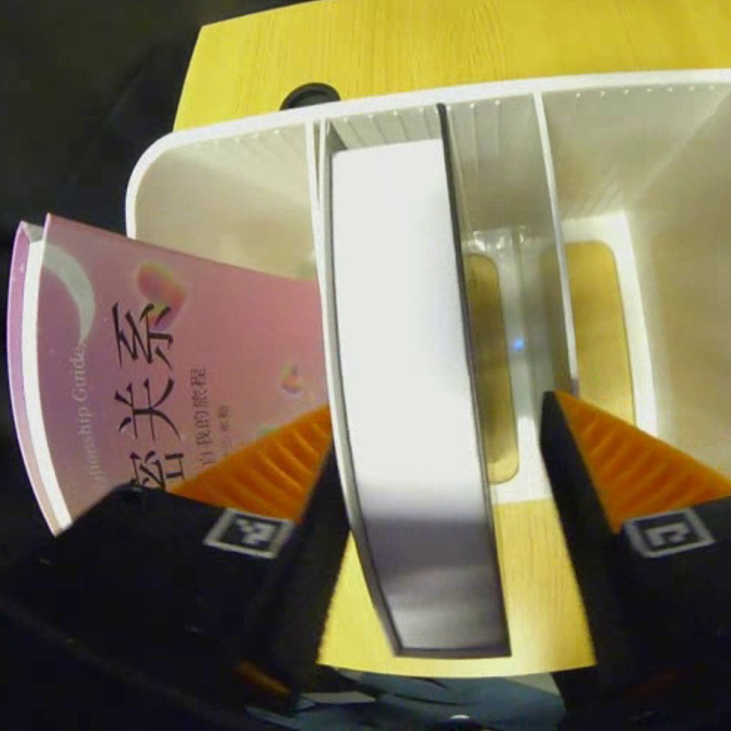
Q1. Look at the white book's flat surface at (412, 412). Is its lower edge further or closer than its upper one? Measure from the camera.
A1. Further.

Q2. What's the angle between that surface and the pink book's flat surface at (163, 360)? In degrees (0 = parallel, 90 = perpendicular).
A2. 77°.

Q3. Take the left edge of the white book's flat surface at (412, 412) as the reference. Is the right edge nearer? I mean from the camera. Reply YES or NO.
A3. YES

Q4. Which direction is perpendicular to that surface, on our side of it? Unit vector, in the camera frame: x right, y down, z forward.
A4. [-0.25, 0.13, -0.96]

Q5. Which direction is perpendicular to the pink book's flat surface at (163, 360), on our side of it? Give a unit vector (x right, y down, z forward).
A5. [0.88, 0.01, -0.47]

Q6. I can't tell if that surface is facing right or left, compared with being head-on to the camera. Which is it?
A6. Right.

